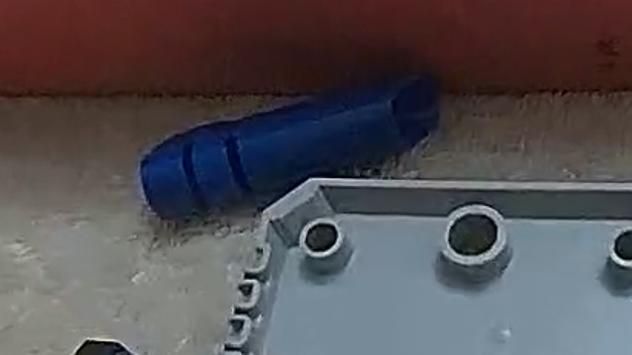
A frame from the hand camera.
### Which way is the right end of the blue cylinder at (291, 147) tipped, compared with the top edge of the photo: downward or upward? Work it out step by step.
Ends: right (443, 102); left (140, 191)
Result: Up.

